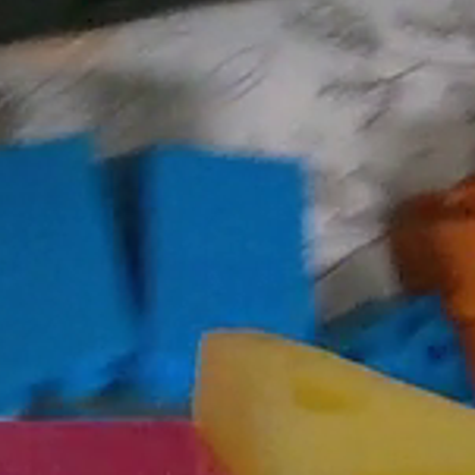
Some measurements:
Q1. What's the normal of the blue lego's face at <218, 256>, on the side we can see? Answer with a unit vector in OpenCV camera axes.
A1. [0.49, -0.07, -0.87]

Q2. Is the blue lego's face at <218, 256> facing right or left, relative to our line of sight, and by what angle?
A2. Right by 29 degrees

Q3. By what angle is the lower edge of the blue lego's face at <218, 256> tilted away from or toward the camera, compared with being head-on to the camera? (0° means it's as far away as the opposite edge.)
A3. Toward the camera by 4 degrees

